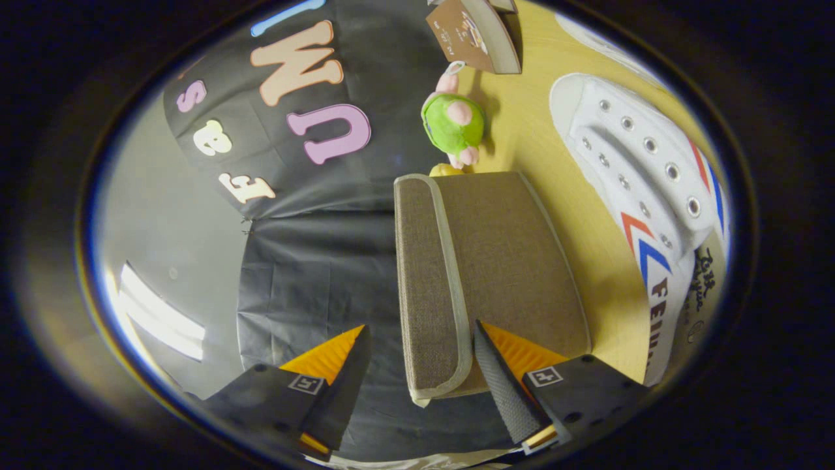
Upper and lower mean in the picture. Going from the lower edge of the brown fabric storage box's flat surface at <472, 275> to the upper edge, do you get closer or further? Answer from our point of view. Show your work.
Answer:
Normal (right, down, forward): x=-0.01, y=-0.54, z=-0.84
Result: Further.
